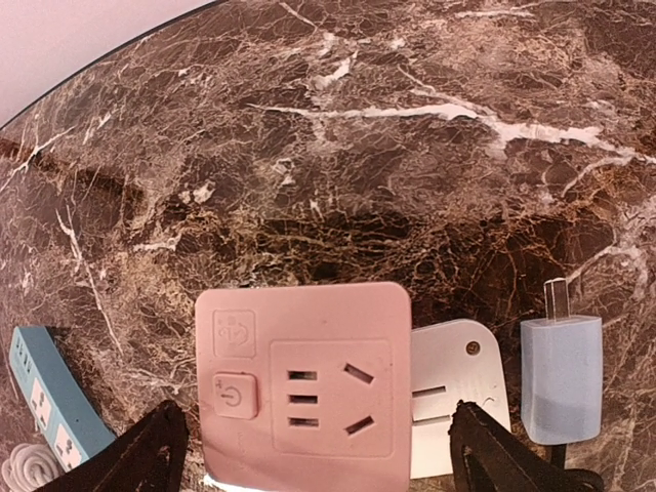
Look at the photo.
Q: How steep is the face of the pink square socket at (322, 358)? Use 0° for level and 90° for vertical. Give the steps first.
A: Normal (right, down, forward): [-0.19, -0.18, -0.97]
Up: [-0.32, -0.15, -0.93]
Result: 8 degrees
